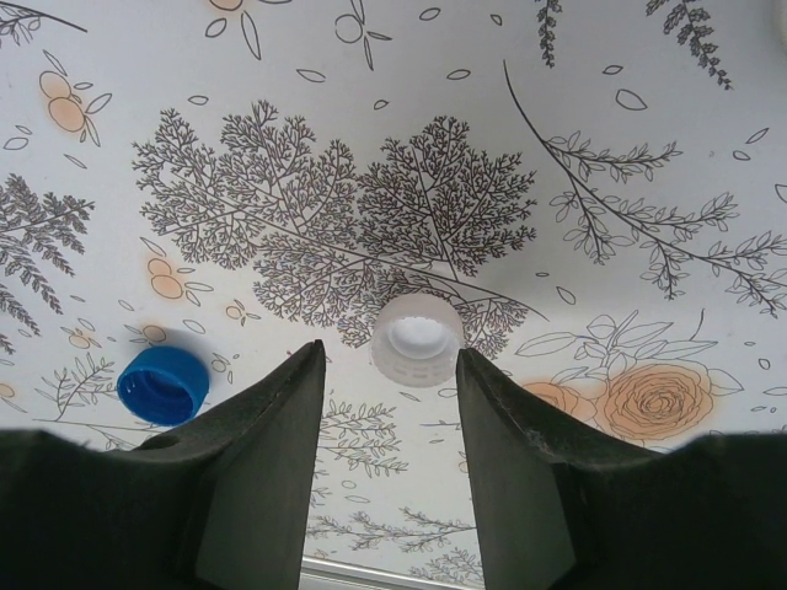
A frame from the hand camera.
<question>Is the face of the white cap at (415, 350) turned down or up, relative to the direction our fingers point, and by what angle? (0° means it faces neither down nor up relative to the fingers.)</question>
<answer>27° up</answer>
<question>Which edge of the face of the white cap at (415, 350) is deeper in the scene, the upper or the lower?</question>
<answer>The lower edge</answer>
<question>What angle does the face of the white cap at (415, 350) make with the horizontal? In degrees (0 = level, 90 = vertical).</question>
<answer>10°</answer>
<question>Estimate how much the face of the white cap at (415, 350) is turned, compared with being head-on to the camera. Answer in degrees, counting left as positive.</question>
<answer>8</answer>
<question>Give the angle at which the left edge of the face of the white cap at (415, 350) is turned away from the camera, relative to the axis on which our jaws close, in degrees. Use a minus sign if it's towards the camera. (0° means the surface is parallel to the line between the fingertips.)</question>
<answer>9</answer>
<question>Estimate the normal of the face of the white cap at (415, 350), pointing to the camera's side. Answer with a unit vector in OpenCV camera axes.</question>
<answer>[-0.16, 0.39, -0.91]</answer>
